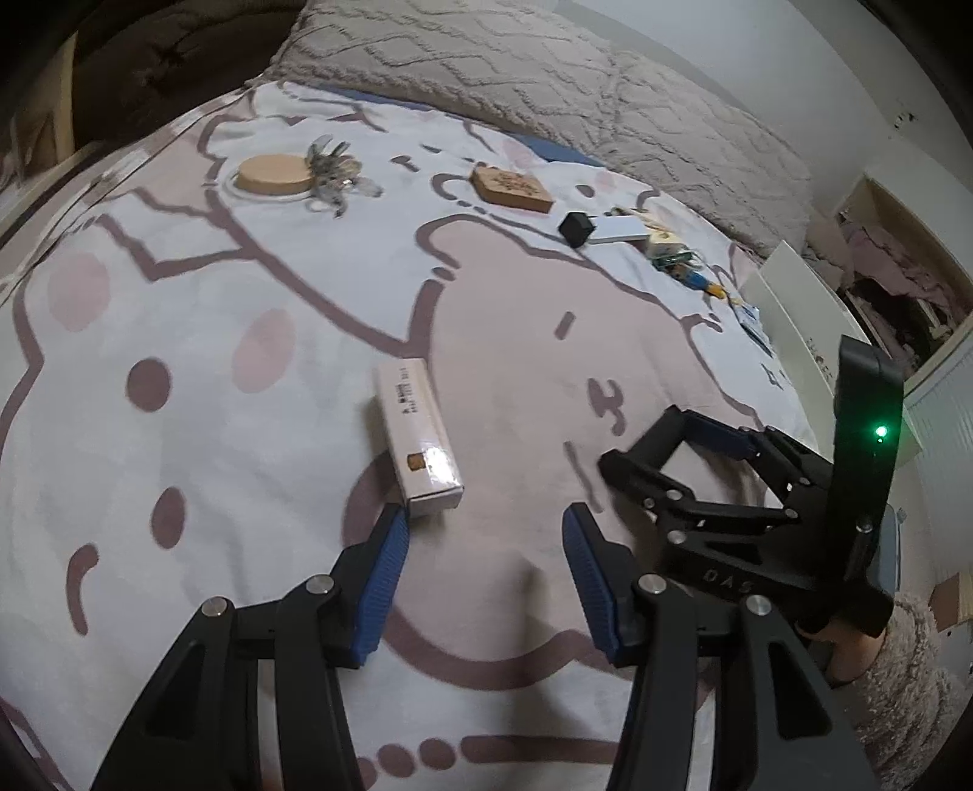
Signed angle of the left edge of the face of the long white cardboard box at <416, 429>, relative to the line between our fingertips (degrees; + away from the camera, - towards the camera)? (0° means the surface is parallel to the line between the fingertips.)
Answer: -7
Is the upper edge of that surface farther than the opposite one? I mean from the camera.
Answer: Yes
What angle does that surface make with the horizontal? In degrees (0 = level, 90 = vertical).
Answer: 12°
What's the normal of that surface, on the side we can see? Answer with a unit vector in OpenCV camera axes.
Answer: x=0.15, y=-0.62, z=-0.77
